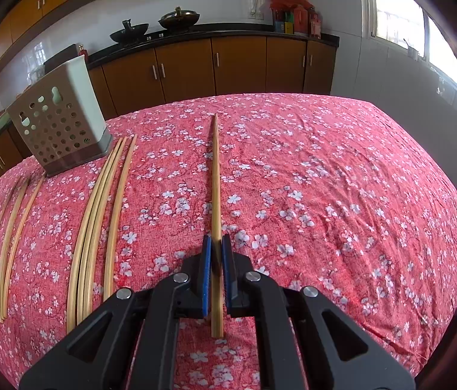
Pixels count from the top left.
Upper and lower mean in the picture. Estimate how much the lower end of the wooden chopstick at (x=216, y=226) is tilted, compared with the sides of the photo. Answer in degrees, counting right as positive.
0
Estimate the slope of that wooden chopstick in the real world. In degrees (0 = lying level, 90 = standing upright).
1 deg
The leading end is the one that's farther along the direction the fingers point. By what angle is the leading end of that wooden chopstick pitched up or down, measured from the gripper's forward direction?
34 deg up
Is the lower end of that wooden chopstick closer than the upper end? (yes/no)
yes
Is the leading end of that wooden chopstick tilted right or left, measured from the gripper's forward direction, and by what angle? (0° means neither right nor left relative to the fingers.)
0 deg
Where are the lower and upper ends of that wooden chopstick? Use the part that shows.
(x=217, y=338) and (x=215, y=113)
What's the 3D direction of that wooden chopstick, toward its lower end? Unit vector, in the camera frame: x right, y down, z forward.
x=0.05, y=0.75, z=-0.66
